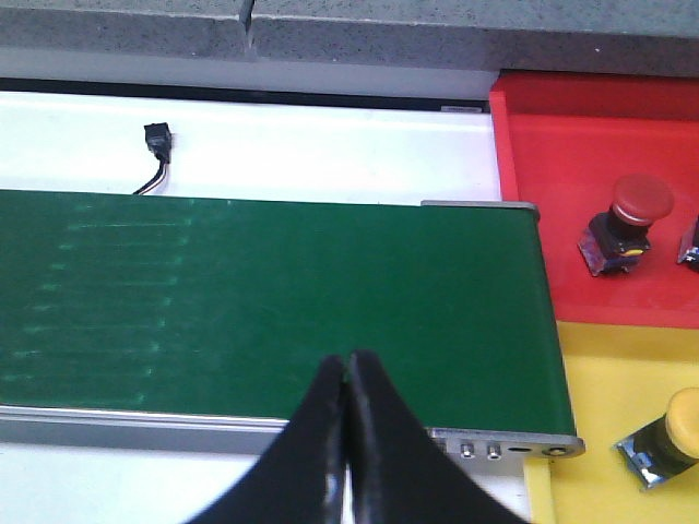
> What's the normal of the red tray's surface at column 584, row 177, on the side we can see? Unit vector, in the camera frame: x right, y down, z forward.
[0.00, -0.55, -0.84]
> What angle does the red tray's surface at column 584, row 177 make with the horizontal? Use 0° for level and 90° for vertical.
1°
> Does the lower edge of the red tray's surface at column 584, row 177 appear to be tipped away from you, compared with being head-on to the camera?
no
